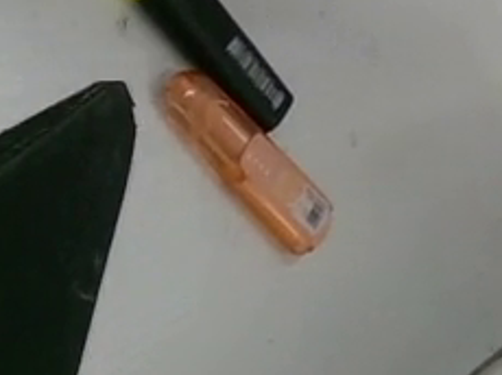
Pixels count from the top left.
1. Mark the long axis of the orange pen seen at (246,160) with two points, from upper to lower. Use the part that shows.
(172,77) and (320,242)
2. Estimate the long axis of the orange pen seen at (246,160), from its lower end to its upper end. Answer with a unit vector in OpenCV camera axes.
[-0.65, -0.71, -0.28]
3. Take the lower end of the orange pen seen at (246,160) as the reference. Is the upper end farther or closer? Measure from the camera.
Closer
